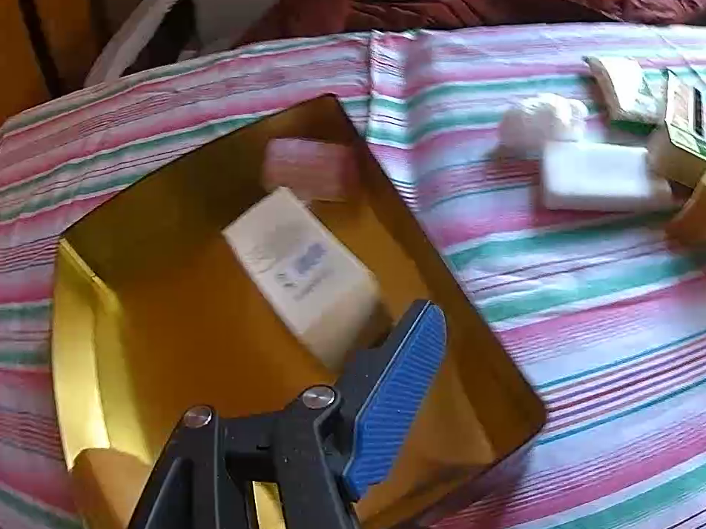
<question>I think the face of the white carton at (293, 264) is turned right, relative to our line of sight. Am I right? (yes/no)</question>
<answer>No.</answer>
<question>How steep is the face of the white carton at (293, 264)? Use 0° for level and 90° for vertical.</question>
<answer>4 degrees.</answer>
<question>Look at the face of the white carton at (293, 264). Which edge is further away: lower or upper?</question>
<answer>Upper.</answer>
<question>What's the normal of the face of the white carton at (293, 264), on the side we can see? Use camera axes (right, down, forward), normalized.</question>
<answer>(-0.29, -0.56, -0.78)</answer>
